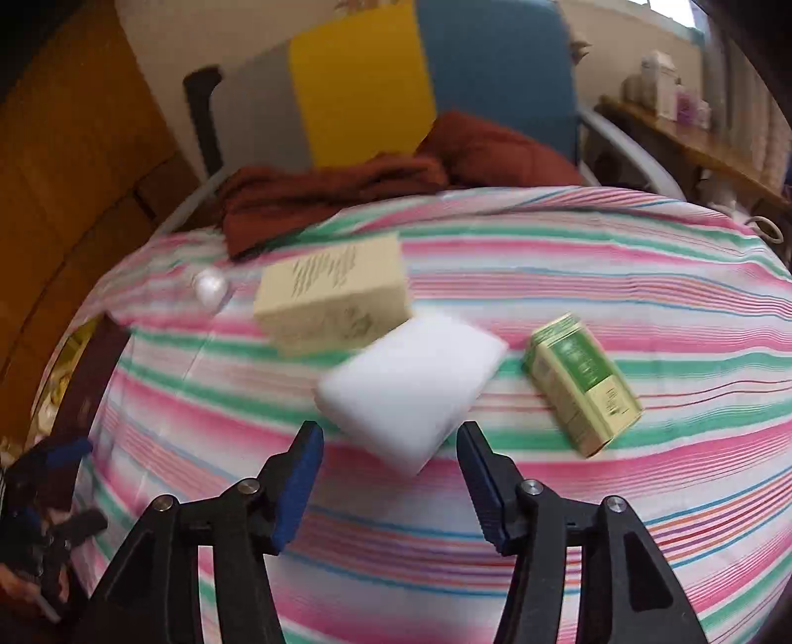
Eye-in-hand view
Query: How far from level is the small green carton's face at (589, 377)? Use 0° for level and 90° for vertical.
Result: 3 degrees
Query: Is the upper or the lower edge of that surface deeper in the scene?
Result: upper
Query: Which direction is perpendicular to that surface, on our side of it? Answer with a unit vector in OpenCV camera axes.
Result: [-0.24, -0.60, -0.76]
